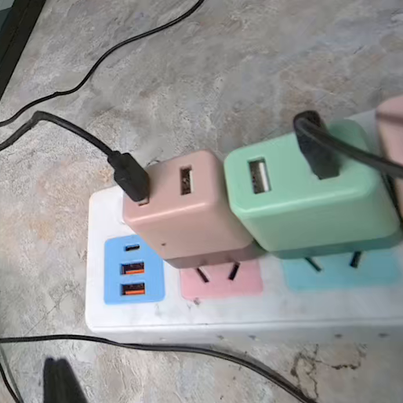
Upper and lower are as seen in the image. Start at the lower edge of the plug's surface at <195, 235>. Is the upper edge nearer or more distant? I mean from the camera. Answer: Nearer.
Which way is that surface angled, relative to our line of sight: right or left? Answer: Right.
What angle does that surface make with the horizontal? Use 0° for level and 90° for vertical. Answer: 87 degrees.
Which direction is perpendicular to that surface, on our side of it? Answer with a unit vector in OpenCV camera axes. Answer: [0.11, 0.85, -0.51]
